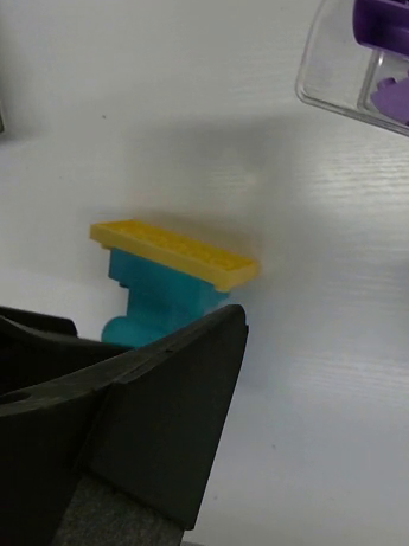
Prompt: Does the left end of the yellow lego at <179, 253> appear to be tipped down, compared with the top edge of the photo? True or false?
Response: False.

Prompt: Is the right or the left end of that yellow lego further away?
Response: Left.

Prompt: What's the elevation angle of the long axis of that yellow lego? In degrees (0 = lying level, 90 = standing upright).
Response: 2°.

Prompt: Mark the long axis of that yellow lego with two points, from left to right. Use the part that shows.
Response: <92, 223> and <255, 280>

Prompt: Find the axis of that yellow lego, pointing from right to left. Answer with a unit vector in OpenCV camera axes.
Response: [-0.81, -0.31, 0.49]

